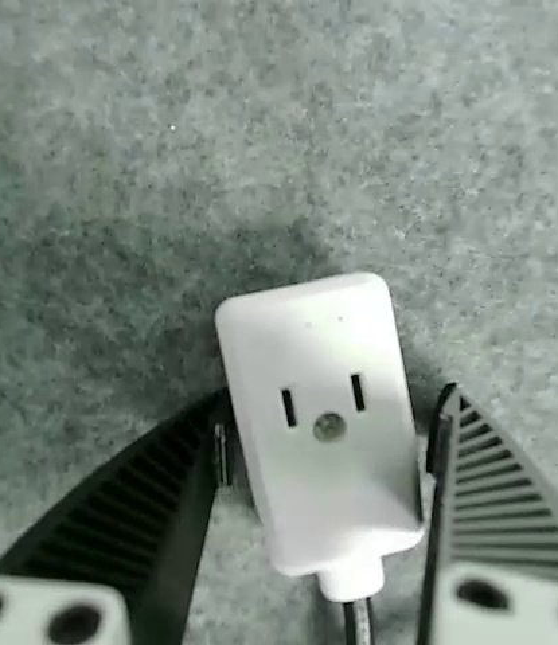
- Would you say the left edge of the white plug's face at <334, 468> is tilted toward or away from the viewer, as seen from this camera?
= toward the viewer
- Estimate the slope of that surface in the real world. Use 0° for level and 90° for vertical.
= 5 deg
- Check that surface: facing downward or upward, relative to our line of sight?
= downward
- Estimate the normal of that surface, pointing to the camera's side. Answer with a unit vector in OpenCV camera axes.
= x=0.10, y=0.11, z=-0.99
